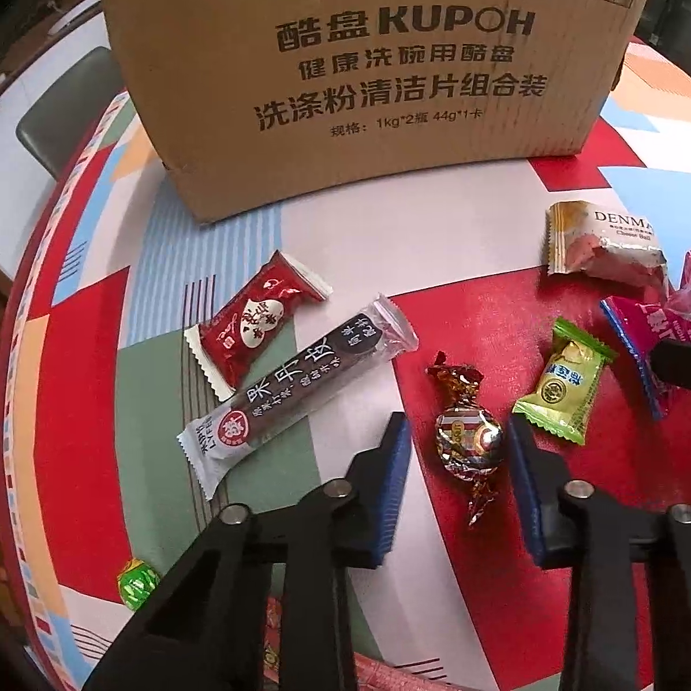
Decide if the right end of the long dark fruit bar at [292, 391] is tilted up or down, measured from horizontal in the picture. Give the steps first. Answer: Ends: right [404, 315]; left [184, 469]
Result: up
